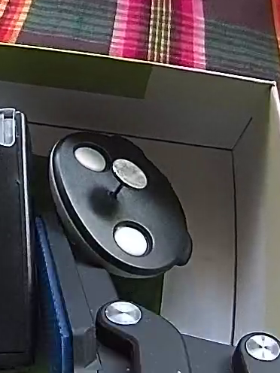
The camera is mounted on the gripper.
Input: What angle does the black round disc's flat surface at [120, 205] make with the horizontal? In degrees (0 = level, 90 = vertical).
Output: 24 deg
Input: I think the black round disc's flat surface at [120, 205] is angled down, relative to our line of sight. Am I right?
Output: no
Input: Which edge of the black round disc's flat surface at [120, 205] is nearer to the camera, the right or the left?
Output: left
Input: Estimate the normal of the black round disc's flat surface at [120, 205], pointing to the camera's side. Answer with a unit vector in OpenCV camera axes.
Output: x=0.53, y=-0.57, z=-0.63
